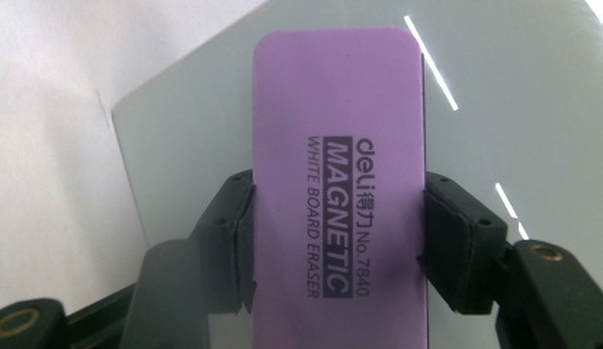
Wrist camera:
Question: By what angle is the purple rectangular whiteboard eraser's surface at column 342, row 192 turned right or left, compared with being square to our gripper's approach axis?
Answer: Left by 4 degrees.

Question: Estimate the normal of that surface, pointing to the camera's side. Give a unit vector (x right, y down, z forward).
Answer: x=-0.07, y=-0.05, z=-1.00

